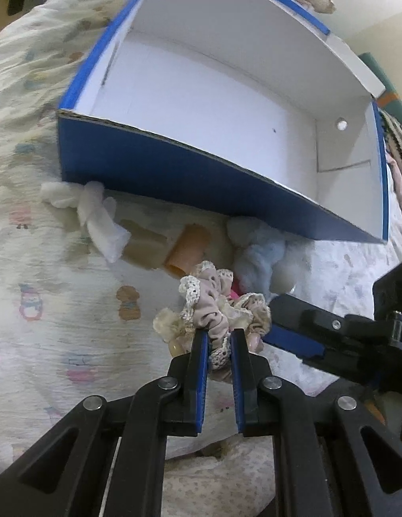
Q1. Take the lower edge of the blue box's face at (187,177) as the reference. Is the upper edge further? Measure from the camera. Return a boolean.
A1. False

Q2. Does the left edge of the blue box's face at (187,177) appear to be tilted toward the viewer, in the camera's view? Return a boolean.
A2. False

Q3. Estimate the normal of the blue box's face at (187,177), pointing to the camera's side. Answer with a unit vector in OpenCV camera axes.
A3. [-0.14, 0.99, -0.02]

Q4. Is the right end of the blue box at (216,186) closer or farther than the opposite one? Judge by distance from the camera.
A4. Farther.

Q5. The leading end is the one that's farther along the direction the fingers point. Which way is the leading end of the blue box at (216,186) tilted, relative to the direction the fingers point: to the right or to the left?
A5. Right.

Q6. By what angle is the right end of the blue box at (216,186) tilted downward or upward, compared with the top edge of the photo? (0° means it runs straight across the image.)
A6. 17° down.

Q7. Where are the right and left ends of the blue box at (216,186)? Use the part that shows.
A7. (376,250) and (49,149)

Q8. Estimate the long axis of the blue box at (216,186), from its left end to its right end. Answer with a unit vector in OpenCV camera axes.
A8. [0.89, 0.13, 0.44]

